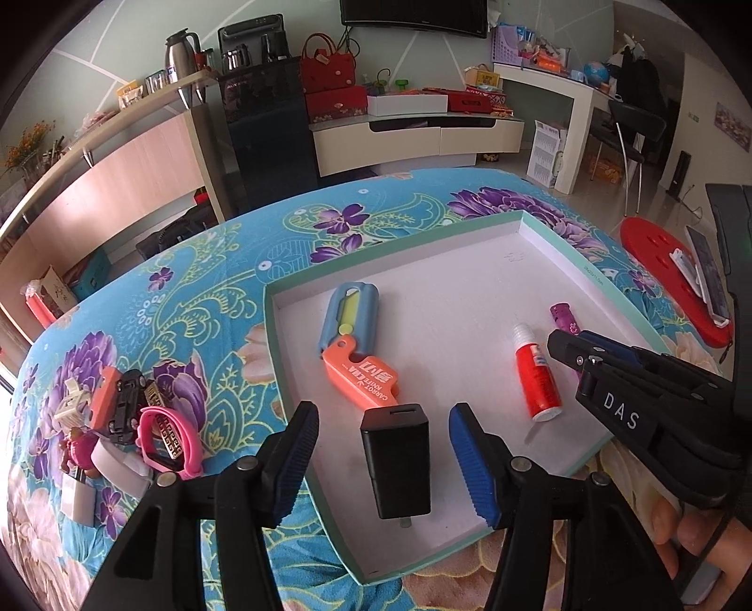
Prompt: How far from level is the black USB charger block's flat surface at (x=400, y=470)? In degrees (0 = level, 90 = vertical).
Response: 41°

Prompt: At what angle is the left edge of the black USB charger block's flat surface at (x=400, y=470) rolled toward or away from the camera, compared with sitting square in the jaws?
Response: toward by 2°

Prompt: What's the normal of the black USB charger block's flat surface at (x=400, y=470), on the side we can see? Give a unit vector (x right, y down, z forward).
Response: x=0.02, y=-0.01, z=-1.00

